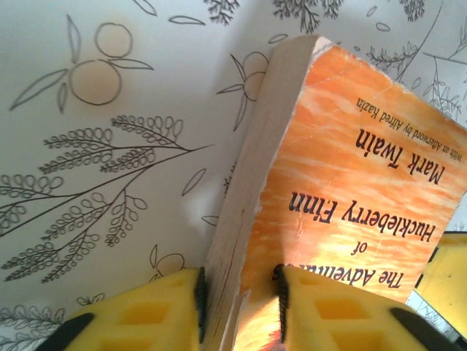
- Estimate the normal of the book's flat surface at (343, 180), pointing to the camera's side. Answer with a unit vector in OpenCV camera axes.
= x=0.40, y=0.32, z=-0.86
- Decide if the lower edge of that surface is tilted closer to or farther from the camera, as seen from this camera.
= farther
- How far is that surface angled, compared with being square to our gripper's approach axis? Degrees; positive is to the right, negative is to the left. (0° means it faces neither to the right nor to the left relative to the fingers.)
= 24
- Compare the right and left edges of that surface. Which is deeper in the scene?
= right
